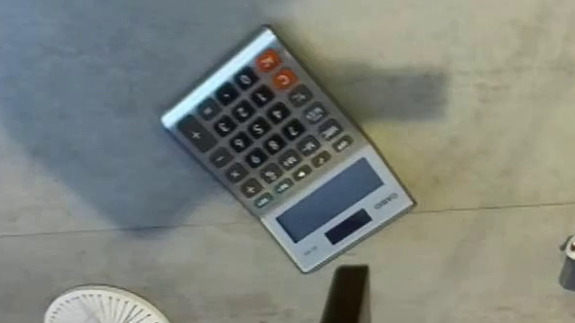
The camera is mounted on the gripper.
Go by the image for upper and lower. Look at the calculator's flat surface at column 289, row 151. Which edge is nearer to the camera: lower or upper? The upper edge.
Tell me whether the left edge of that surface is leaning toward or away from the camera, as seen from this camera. Away from the camera.
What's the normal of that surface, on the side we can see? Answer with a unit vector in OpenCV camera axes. x=-0.24, y=0.44, z=-0.86
